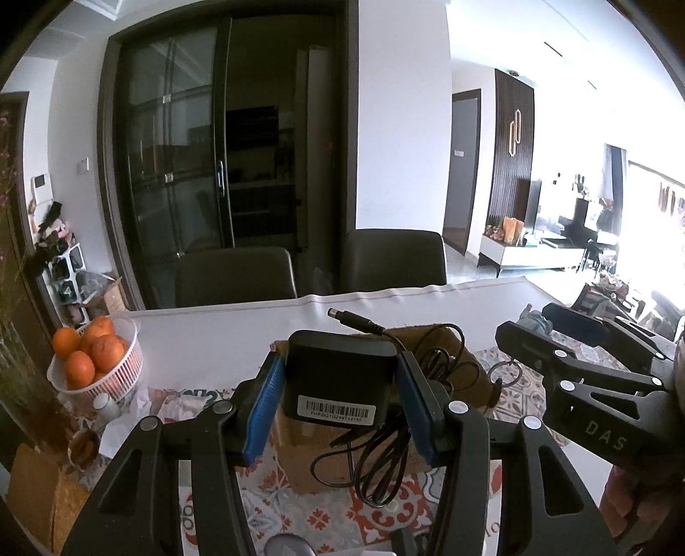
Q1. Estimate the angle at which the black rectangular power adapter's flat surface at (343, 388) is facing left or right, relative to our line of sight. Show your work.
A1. Normal (right, down, forward): (-0.11, -0.20, -0.97)
Result: 6° left.

